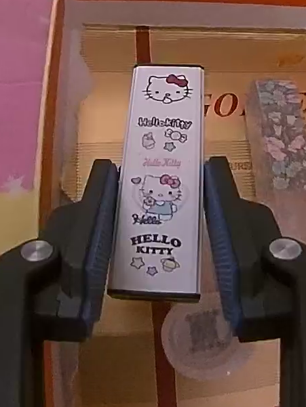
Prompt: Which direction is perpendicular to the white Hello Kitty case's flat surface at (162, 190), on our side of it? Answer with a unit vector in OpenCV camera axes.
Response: (-0.01, -0.31, -0.95)

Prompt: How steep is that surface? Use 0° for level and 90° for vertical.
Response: 5°.

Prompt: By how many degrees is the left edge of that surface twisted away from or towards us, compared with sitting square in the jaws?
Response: 0°.

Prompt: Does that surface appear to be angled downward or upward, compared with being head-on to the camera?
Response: Up.

